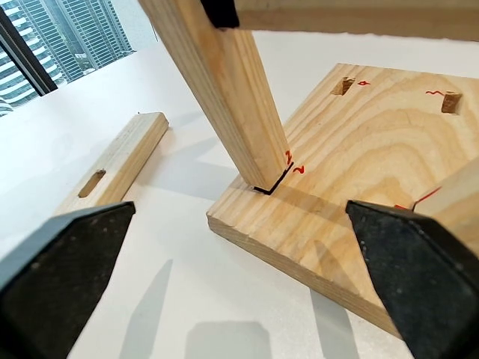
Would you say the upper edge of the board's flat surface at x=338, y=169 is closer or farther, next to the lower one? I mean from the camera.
farther
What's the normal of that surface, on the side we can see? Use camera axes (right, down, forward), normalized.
(-0.22, -0.65, -0.73)
